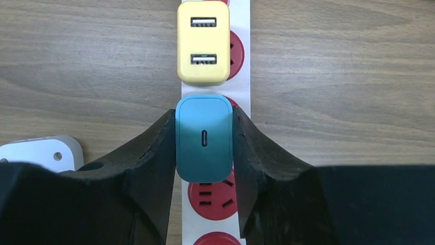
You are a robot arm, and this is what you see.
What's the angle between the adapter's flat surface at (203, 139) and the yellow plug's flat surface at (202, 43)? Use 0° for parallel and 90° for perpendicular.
2°.
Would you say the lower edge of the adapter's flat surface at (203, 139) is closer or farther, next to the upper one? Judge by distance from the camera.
Farther.
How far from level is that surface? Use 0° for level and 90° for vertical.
2°.
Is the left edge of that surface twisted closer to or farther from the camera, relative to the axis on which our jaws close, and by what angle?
Closer to the camera by 1°.
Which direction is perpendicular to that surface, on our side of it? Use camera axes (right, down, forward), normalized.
x=0.03, y=0.15, z=-0.99
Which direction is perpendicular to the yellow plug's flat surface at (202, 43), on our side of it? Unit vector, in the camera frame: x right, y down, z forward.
x=0.05, y=0.13, z=-0.99
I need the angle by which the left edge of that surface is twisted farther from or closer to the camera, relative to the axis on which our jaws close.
Closer to the camera by 3°.
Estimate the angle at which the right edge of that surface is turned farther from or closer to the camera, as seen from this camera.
0°.
